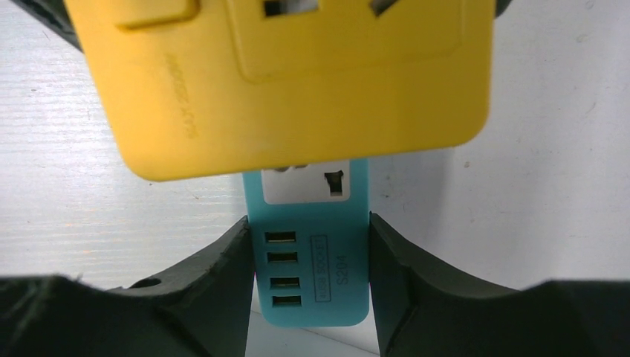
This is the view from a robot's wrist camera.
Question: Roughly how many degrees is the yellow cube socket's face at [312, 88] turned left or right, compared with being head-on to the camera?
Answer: left by 2 deg

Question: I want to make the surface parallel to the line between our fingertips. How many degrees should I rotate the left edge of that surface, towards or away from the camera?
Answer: turn it towards the camera by 1 deg

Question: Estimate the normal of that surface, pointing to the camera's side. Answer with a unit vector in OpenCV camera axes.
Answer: (-0.03, 0.37, -0.93)

